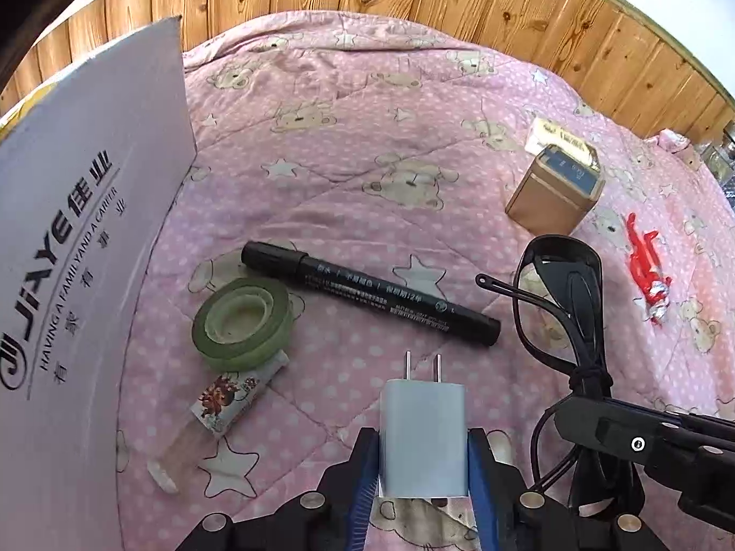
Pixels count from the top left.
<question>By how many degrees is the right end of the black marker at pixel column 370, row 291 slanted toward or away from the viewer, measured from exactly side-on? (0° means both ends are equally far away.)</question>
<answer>Toward the viewer by 7°</answer>
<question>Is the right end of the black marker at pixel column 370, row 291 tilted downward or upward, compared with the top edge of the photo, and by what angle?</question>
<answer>Downward by 19°</answer>
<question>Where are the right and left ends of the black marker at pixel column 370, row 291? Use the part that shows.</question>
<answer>column 497, row 337 and column 243, row 249</answer>
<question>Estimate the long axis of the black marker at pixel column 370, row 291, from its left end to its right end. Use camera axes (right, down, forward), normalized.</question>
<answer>x=0.94, y=0.33, z=-0.13</answer>
